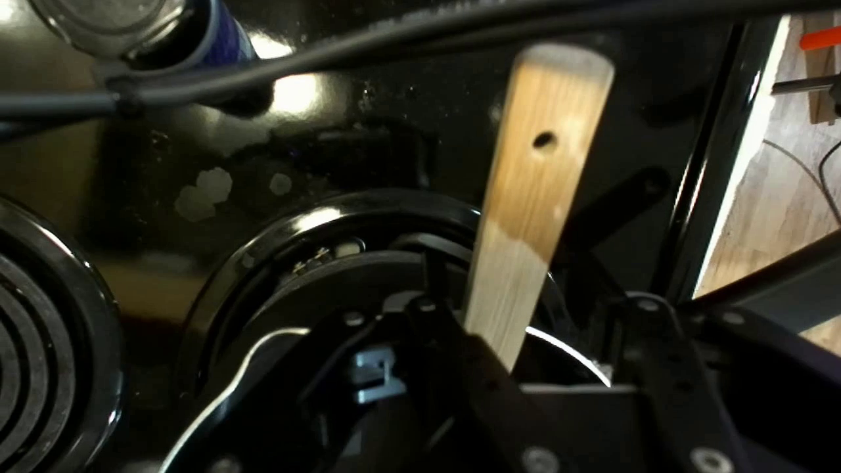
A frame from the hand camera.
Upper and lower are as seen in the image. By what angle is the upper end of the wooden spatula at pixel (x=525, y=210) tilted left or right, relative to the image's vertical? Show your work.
Ends: upper (x=567, y=45); lower (x=486, y=363)
Result: 14 degrees right
